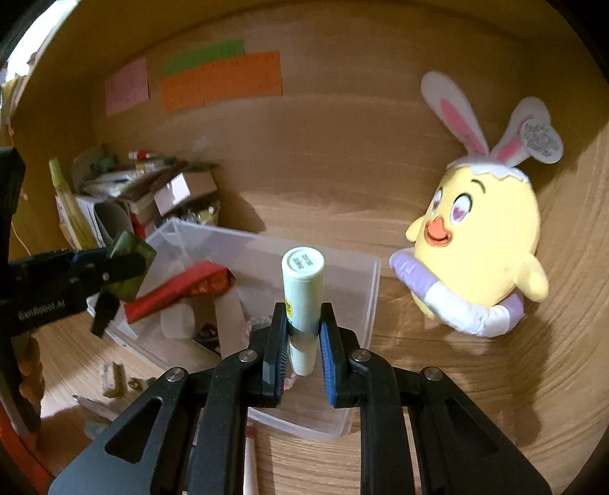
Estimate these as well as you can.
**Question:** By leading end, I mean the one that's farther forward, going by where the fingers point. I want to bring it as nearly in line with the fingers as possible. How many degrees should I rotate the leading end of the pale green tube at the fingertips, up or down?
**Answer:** turn it 71° up

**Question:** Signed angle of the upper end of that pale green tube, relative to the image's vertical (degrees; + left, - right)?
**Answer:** 1

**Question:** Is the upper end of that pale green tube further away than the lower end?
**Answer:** no

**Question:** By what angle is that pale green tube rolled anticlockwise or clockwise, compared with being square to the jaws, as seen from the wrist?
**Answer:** 2° anticlockwise

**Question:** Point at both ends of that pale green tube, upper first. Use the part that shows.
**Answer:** 302,246 and 304,376

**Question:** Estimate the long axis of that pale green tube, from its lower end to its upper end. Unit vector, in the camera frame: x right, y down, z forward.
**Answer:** [-0.01, -0.84, -0.54]

